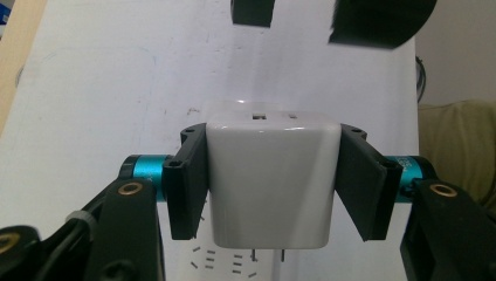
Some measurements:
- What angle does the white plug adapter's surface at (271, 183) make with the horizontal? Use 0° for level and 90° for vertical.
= 33°
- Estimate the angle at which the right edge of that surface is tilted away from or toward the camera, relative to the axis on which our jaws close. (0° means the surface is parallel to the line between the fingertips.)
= 0°
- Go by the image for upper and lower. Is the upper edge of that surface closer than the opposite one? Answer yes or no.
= yes
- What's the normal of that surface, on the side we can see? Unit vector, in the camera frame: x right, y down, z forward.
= x=0.00, y=0.26, z=-0.97
